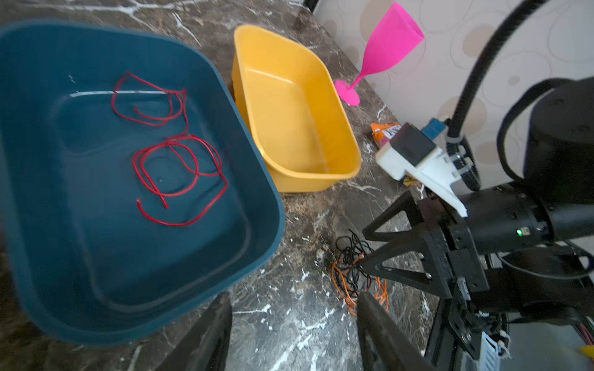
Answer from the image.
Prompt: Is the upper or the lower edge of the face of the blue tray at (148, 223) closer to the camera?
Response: the lower edge

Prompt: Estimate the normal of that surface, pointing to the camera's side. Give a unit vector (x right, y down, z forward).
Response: x=0.47, y=-0.44, z=-0.76

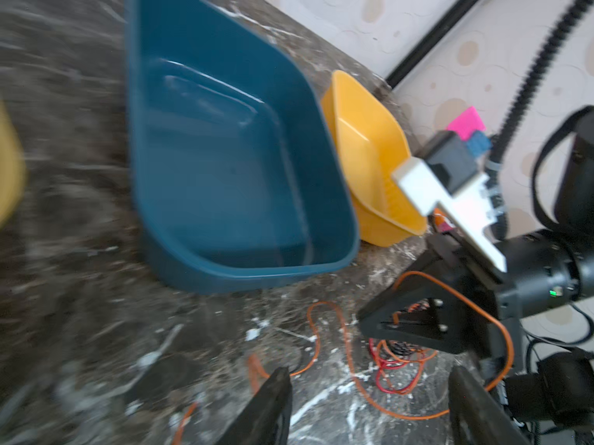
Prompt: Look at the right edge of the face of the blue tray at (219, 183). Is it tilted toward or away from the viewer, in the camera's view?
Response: away from the viewer

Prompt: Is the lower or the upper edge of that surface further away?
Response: the upper edge

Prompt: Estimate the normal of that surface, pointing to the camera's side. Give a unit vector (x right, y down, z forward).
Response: x=0.52, y=-0.46, z=-0.72

